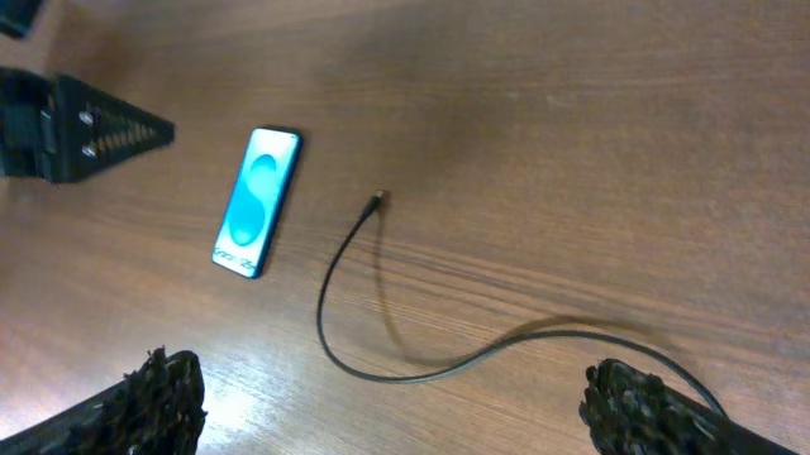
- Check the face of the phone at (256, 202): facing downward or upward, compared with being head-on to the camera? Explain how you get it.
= Normal (right, down, forward): [-0.46, -0.20, -0.87]
Result: Upward
